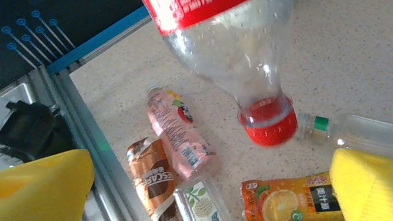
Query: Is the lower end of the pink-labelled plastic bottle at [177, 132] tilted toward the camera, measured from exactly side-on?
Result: Yes.
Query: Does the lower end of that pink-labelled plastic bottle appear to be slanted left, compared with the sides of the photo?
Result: No.
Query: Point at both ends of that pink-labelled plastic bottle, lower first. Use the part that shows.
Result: [206, 180] and [150, 87]
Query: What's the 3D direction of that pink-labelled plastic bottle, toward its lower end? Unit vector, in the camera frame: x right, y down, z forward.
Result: [0.50, 0.69, -0.52]
